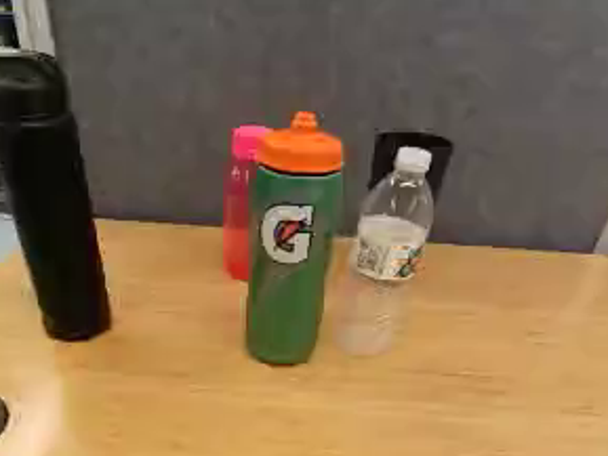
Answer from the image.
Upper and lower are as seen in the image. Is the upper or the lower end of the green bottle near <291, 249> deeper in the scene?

The lower end.

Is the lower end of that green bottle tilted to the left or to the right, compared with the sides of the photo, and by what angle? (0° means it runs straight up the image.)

To the left by 6 deg.

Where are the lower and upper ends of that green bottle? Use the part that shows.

<279, 365> and <306, 114>

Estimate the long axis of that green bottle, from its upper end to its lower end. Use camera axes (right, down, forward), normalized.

(-0.10, 0.94, 0.33)

